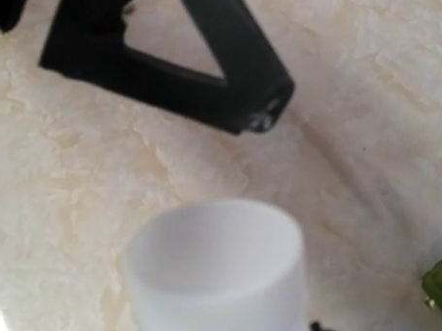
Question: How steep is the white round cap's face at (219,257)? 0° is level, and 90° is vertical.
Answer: 34 deg

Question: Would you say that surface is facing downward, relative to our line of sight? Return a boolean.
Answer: false

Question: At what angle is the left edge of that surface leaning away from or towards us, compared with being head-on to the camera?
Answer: 3 deg away

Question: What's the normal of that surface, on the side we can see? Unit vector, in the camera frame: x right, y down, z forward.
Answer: (-0.03, -0.90, -0.43)

